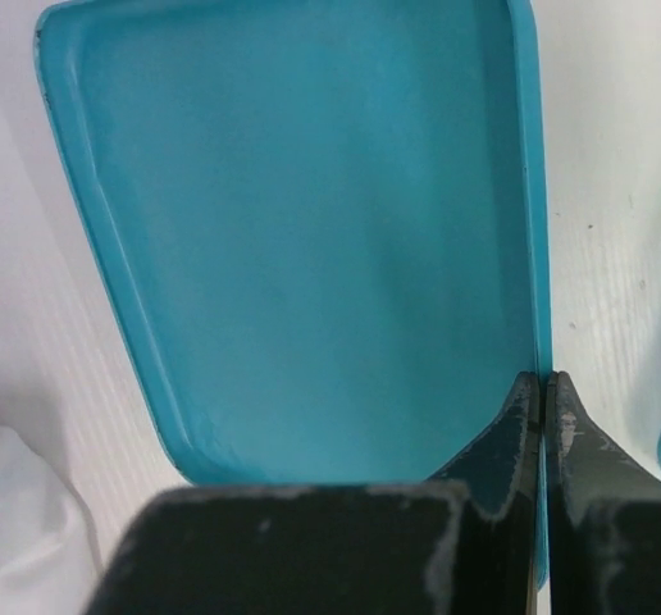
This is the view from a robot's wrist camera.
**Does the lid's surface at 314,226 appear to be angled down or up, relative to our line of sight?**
down

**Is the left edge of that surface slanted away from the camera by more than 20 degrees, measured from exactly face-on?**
yes

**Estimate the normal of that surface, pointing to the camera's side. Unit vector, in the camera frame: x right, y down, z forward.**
(-0.63, 0.25, -0.73)

